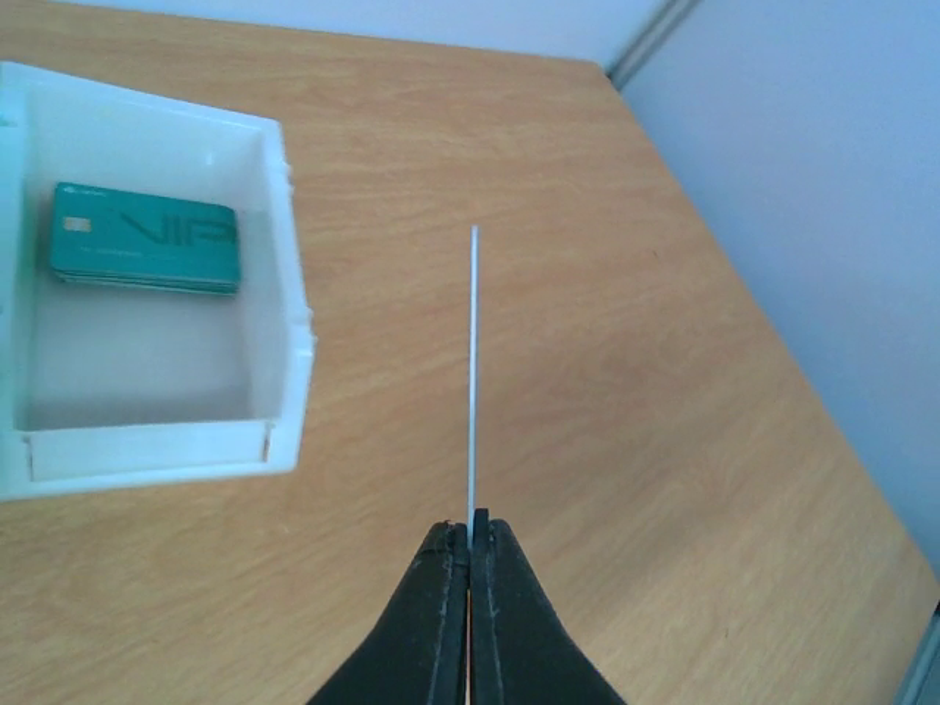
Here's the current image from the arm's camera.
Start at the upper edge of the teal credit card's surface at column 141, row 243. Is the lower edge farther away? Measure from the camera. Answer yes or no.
No.
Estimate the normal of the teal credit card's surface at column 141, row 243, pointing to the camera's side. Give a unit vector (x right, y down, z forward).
(0.50, -0.41, -0.76)
